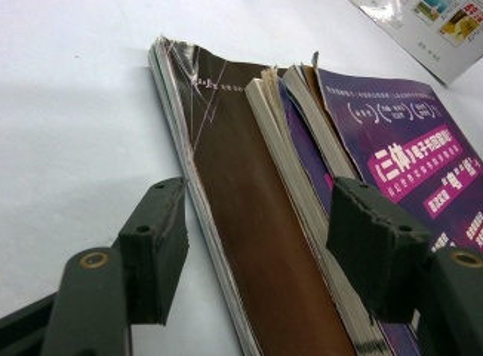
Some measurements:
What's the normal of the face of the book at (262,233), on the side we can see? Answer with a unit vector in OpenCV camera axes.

x=0.51, y=-0.45, z=-0.73

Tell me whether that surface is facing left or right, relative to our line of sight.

Right.

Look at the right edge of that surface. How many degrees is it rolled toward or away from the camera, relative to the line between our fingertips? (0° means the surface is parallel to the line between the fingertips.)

Away by 30°.

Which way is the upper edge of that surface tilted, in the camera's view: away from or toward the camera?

Away.

